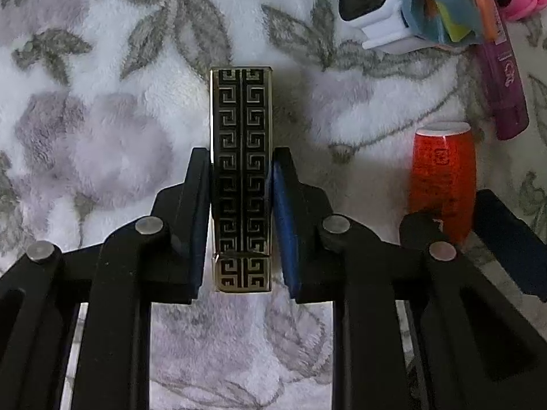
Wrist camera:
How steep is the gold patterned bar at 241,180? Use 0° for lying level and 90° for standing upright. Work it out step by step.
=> Ends: lower 243,292; upper 239,66
Axis, upper to lower (right, down, forward): [0.01, 0.96, 0.28]
Up: [0.12, 0.27, -0.96]
Result: 1 degree
